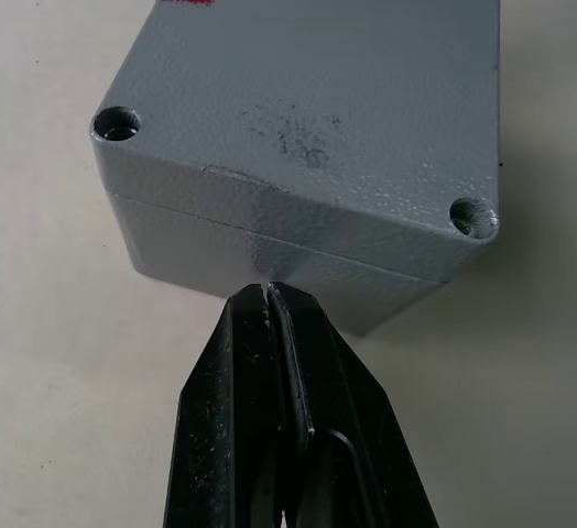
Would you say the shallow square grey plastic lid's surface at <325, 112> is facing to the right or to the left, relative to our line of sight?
To the right

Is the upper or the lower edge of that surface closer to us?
The lower edge

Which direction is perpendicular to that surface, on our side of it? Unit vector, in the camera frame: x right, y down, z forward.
x=0.21, y=-0.41, z=-0.89

